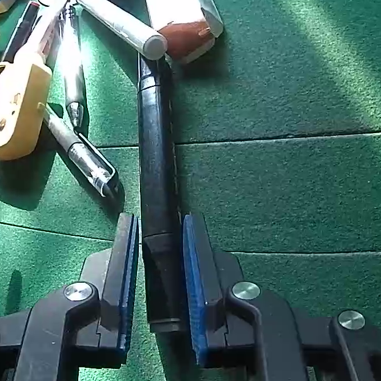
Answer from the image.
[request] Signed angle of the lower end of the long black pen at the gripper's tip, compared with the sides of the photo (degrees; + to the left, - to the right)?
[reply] -4
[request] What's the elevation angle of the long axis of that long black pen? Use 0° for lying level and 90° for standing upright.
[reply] 3°
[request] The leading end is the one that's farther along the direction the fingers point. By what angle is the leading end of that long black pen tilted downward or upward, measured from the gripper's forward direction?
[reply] upward by 37°
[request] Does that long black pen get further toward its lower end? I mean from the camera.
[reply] no
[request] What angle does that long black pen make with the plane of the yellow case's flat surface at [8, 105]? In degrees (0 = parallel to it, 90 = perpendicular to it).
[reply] 9°
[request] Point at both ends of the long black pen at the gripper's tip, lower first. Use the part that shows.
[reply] [169, 332] and [148, 55]
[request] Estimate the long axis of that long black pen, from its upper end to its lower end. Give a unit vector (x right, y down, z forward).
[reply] [0.11, 0.87, -0.48]
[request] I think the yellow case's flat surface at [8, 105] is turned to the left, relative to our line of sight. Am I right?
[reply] yes
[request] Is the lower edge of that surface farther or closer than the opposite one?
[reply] closer
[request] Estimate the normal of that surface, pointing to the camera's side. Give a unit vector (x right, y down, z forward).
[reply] [-0.49, -0.22, -0.85]
